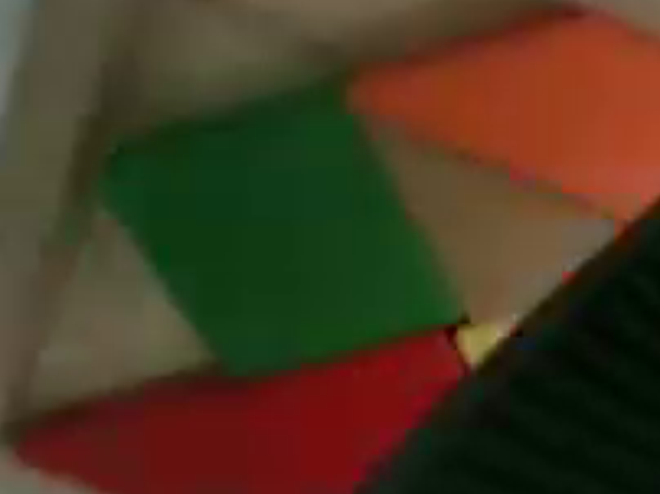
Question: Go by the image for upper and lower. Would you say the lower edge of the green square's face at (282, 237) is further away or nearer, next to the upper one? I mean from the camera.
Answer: further away

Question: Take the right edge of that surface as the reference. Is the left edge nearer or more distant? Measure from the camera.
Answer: more distant

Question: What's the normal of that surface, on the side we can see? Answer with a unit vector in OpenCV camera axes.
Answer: x=-0.41, y=0.53, z=-0.74

